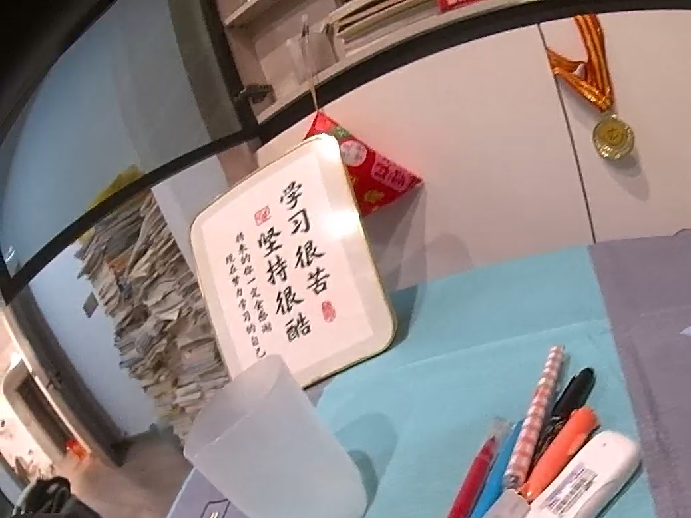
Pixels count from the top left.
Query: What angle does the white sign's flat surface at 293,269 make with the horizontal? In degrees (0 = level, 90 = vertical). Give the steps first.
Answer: Normal (right, down, forward): x=-0.34, y=-0.13, z=-0.93
Up: x=-0.45, y=-0.88, z=-0.17
Result: 65°
